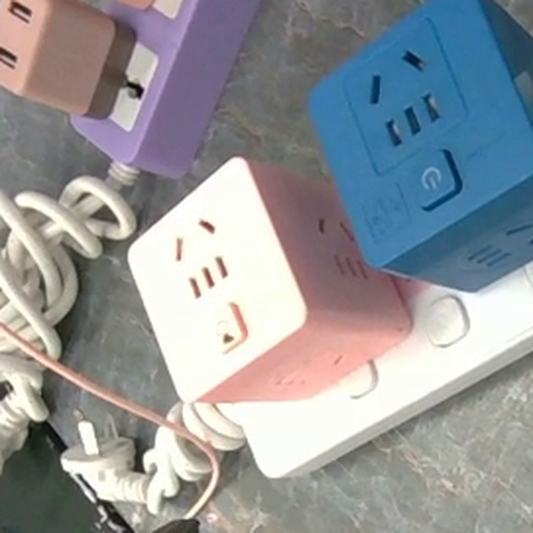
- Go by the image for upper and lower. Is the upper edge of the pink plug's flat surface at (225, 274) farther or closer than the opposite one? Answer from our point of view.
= Farther
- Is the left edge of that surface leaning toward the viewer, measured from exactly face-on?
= No
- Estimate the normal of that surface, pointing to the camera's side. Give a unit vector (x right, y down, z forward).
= x=-0.65, y=-0.12, z=-0.75
